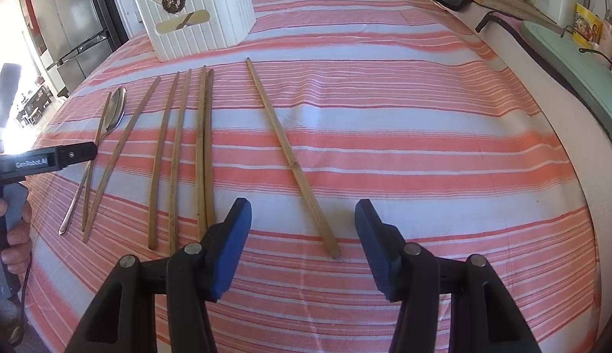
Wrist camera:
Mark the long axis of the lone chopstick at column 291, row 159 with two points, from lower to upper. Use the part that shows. column 337, row 258 and column 247, row 58
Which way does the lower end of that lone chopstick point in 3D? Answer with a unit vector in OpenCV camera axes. [0.36, 0.76, -0.54]
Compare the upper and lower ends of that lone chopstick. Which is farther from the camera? the upper end
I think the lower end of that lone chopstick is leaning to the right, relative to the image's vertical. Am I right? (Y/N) Y
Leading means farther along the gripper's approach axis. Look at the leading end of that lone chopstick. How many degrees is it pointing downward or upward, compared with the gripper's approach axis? upward by 30°
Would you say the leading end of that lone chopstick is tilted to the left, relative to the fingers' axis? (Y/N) Y
